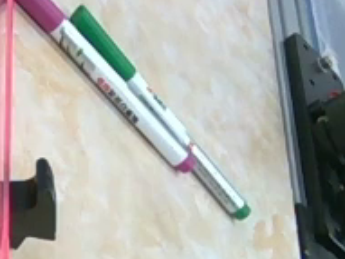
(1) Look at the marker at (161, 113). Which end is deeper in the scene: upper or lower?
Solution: Lower
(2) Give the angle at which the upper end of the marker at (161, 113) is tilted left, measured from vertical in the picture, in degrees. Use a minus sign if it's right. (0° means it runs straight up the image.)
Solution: 39
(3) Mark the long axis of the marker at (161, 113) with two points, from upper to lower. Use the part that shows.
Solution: (76, 9) and (246, 217)
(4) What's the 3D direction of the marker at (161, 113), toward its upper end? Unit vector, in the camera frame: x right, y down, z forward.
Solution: [-0.56, -0.68, -0.47]
